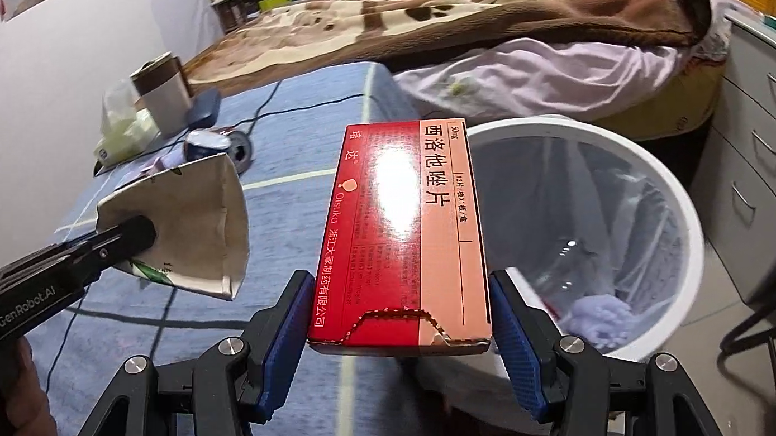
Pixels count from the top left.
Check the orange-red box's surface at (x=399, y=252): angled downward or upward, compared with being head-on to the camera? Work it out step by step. Normal (right, down, forward): x=-0.13, y=-0.60, z=-0.79
Result: Up.
